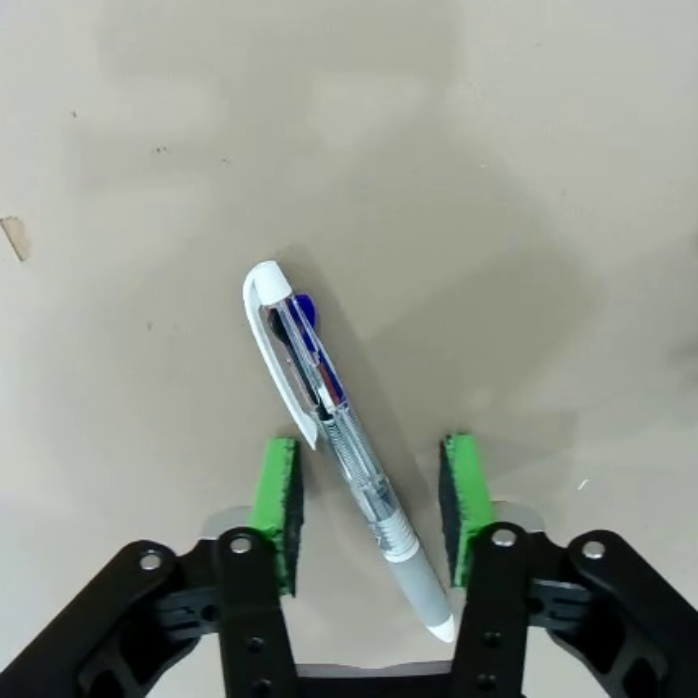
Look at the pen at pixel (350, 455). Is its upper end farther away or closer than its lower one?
closer
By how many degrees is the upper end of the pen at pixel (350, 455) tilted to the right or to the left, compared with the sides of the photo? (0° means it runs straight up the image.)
29° to the left
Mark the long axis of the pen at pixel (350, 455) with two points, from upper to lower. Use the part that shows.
(251, 268) and (454, 639)
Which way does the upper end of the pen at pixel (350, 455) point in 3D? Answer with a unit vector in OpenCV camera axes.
x=-0.41, y=-0.83, z=-0.37
